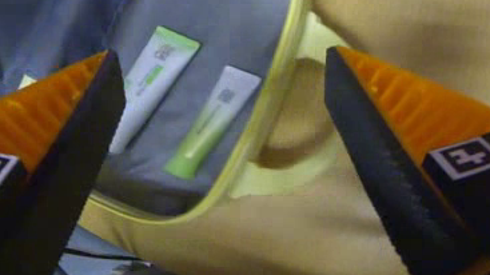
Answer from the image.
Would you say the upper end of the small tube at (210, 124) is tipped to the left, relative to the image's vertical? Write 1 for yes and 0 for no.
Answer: 0
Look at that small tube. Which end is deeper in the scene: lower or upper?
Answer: the lower end
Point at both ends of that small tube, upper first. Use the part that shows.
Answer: (244, 71) and (174, 176)
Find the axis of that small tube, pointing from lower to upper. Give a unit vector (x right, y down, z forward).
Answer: (0.45, -0.86, -0.23)
